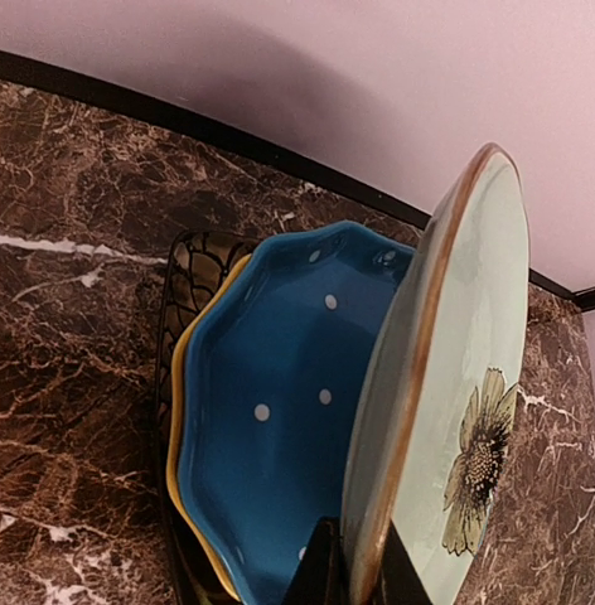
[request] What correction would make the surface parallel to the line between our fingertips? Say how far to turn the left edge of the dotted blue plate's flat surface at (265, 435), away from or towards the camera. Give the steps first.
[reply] Normal (right, down, forward): x=0.59, y=-0.27, z=-0.76
Line between the fingertips: x=0.99, y=-0.02, z=-0.13
Result: Turn it 43 degrees away from the camera.
